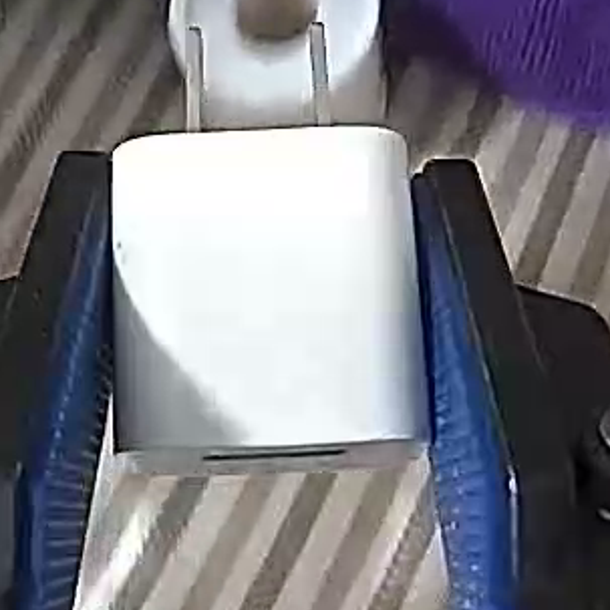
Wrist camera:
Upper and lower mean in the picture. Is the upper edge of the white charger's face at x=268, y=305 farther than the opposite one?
Yes
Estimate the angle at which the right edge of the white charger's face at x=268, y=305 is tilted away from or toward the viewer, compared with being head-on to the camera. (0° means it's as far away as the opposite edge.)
5° toward
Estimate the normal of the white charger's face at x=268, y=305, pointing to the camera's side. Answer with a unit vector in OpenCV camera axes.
[-0.06, -0.15, -0.99]
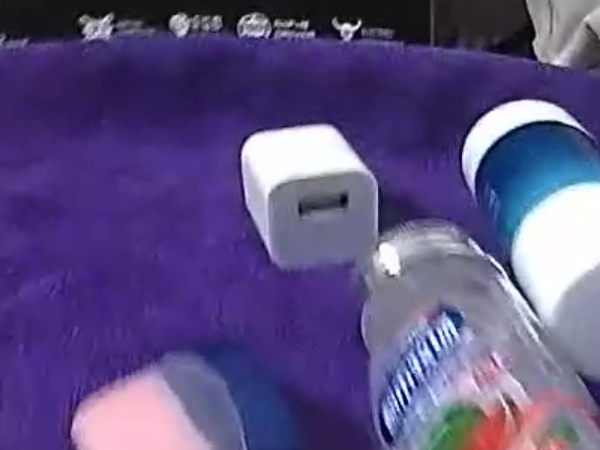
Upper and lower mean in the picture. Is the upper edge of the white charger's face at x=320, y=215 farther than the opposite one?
No
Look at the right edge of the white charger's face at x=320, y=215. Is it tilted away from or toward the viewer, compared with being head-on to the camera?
Away
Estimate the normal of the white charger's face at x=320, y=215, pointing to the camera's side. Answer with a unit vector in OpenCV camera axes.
[0.22, 0.44, -0.87]
